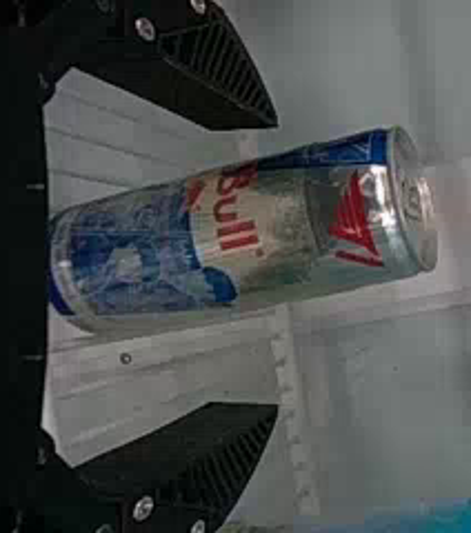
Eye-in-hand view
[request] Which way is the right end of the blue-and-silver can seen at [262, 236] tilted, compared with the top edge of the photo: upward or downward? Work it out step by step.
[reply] Ends: right [431, 201]; left [44, 280]
Result: Up.
